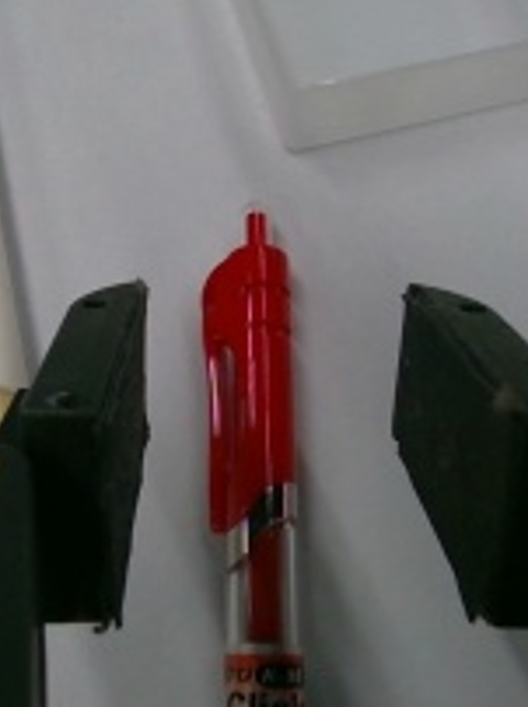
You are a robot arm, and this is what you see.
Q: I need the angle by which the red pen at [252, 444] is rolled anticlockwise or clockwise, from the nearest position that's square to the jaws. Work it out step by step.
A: Ends: upper [239, 212]; lower [266, 705]
Axis, lower to upper (right, down, forward): x=-0.06, y=-0.93, z=0.35
Fingers: x=-0.08, y=-0.39, z=0.92
Result: 2 degrees anticlockwise.
